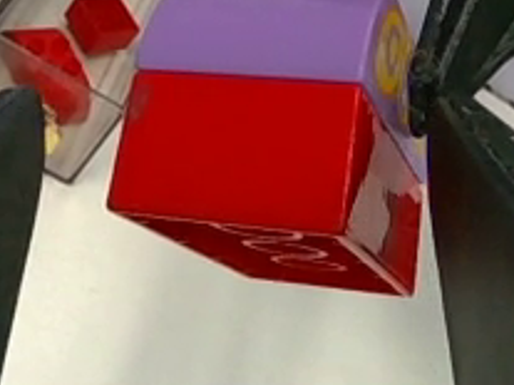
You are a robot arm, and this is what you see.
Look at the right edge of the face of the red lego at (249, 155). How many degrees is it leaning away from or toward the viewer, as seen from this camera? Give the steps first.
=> Normal (right, down, forward): [-0.28, -0.15, -0.95]
Result: Toward the viewer by 17 deg.
